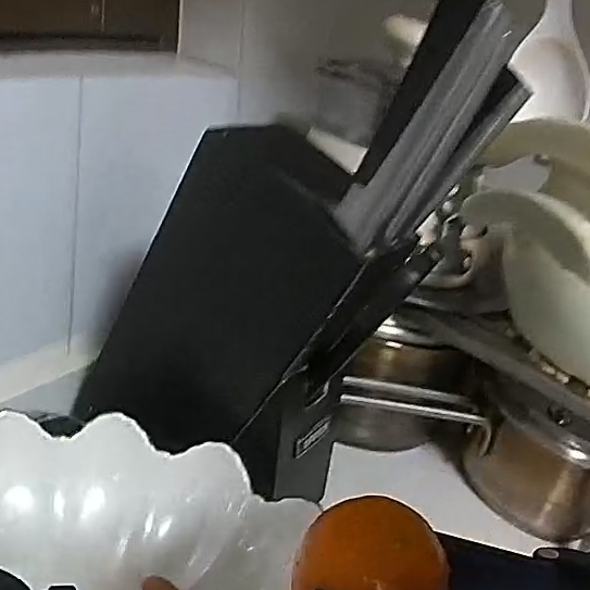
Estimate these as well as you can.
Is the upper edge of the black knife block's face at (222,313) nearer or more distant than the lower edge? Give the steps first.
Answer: Normal (right, down, forward): x=-0.49, y=0.20, z=-0.85
Result: Nearer
